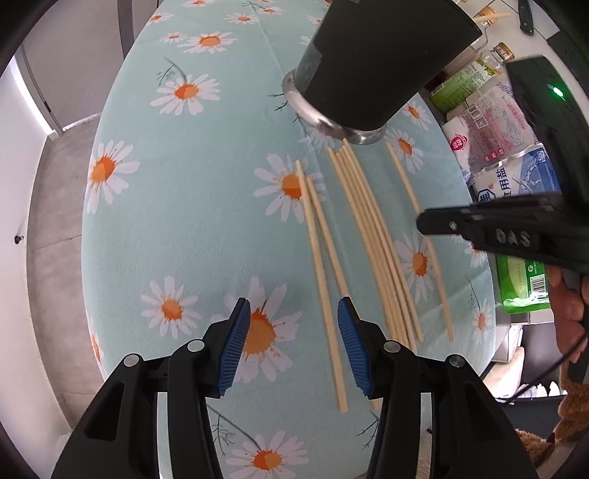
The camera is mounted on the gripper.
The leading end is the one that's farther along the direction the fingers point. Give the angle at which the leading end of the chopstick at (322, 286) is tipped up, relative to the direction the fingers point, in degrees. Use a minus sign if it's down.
65
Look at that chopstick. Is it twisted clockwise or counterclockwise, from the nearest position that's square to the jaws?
Counterclockwise.
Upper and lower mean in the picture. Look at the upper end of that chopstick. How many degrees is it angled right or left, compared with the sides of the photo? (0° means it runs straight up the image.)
10° left.
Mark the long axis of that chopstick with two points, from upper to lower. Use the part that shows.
(298, 160) and (343, 413)
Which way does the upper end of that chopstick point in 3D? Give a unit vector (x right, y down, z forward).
x=-0.17, y=-0.97, z=0.19
